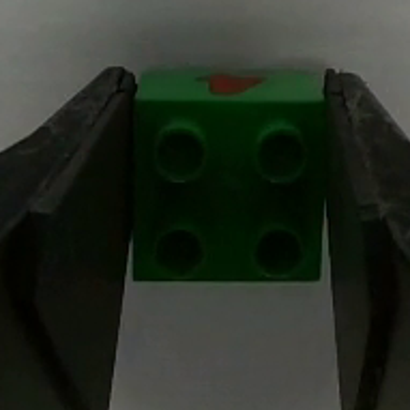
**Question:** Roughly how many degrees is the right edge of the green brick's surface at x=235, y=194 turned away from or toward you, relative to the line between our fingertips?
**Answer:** 2 deg away from me

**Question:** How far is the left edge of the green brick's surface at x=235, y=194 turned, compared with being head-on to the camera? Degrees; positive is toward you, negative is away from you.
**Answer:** 0

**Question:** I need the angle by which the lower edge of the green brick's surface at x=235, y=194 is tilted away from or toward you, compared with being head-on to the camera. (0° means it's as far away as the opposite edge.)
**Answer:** 25 deg away from me

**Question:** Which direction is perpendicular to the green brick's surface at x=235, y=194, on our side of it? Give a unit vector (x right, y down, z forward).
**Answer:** x=-0.04, y=0.44, z=-0.90

